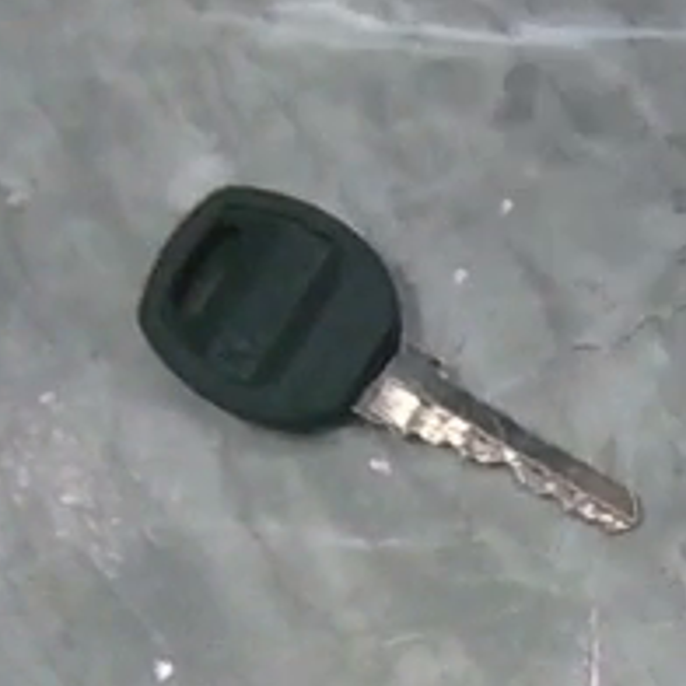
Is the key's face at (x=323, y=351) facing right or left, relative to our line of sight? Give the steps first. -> Normal (right, down, forward): (-0.19, -0.25, -0.95)
Result: Left
